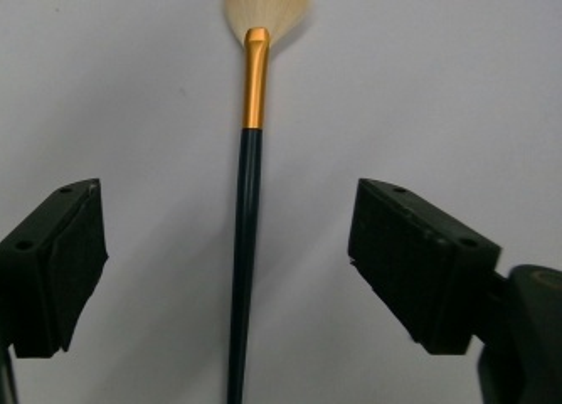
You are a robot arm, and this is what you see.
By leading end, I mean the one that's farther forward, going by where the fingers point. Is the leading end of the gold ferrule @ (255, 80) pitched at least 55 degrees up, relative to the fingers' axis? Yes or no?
yes

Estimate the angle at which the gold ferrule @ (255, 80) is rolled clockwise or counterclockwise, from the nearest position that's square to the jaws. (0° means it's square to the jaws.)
clockwise by 3 degrees

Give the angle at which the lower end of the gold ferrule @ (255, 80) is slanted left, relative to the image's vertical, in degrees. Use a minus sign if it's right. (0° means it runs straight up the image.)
3

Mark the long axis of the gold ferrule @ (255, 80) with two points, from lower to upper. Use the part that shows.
(252, 128) and (257, 27)

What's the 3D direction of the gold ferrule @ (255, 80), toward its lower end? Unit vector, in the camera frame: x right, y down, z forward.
x=-0.06, y=1.00, z=0.01

